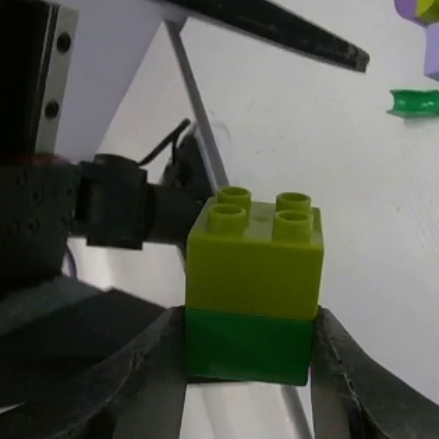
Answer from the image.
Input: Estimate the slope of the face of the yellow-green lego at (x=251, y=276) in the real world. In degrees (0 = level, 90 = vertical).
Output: 56 degrees
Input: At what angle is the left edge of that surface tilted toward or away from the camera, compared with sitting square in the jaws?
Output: 2 degrees away from the camera
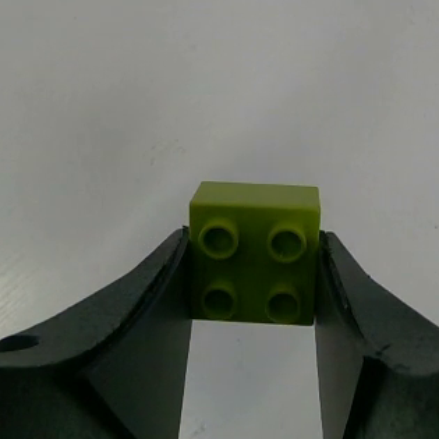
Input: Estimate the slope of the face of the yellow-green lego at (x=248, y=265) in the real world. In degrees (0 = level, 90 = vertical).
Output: 33 degrees
